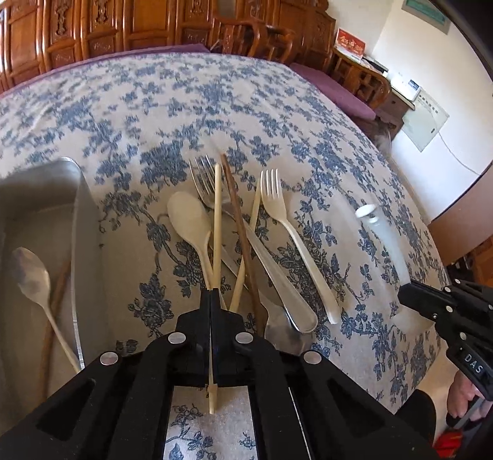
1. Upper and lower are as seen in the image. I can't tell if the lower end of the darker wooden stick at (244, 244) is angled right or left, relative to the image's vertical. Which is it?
right
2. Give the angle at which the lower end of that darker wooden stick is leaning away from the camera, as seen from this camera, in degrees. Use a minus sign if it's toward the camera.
-29
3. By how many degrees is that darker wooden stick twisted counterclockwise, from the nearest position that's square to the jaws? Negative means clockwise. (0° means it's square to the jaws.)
10
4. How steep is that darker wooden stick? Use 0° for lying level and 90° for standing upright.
0 degrees
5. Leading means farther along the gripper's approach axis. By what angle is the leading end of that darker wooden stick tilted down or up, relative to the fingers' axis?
up by 48 degrees
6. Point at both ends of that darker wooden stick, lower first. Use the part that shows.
(262, 336) and (222, 153)
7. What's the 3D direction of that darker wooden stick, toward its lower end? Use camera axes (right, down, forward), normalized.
[0.20, 0.87, -0.46]
